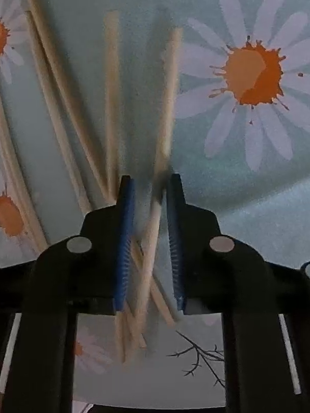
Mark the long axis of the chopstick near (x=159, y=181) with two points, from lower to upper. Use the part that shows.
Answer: (x=138, y=332) and (x=176, y=27)
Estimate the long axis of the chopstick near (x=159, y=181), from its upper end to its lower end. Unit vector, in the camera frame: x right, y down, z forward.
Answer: [-0.11, 0.89, 0.45]
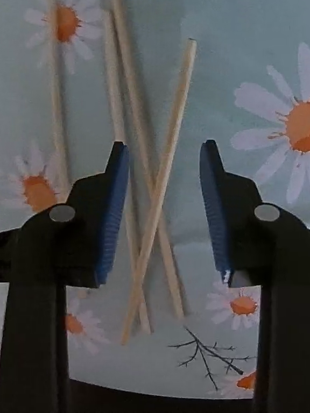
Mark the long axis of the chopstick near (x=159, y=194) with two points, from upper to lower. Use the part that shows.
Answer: (x=193, y=39) and (x=122, y=344)
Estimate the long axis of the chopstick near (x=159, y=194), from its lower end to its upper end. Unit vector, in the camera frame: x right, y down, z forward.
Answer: [0.20, -0.87, -0.46]
